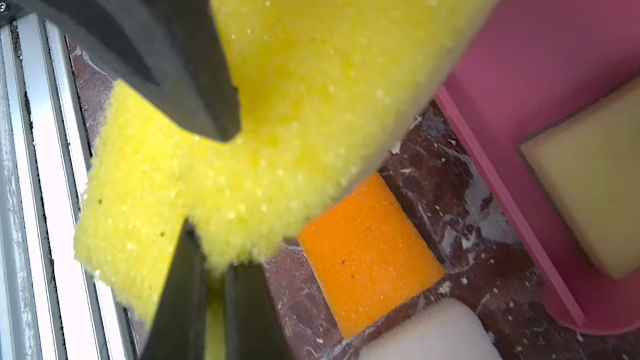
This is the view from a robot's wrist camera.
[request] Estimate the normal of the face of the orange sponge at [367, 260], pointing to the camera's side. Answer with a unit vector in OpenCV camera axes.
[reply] x=0.04, y=-0.04, z=-1.00
